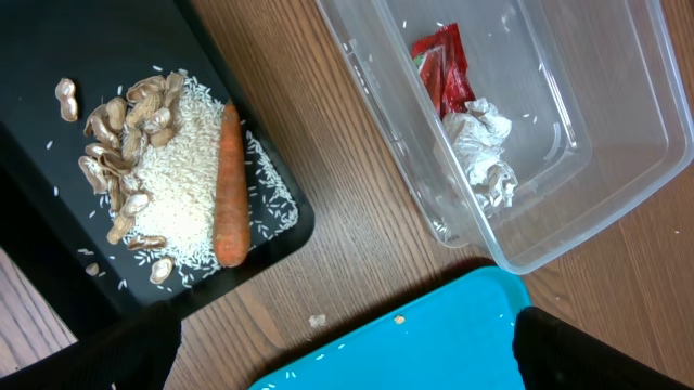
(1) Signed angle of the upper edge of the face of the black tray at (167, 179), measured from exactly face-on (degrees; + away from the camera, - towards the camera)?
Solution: -4
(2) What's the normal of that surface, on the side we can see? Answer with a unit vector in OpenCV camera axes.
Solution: [0.15, 0.11, -0.98]
